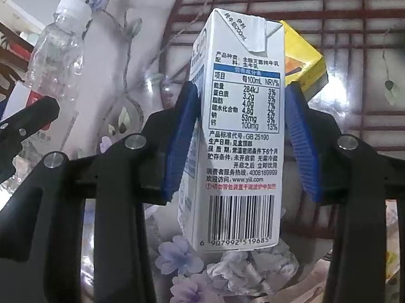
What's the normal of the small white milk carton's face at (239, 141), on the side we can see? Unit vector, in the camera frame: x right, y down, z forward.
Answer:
(0.19, 0.02, -0.98)
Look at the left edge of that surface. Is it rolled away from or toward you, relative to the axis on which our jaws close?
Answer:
Toward.
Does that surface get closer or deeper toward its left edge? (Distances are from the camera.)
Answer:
Closer.
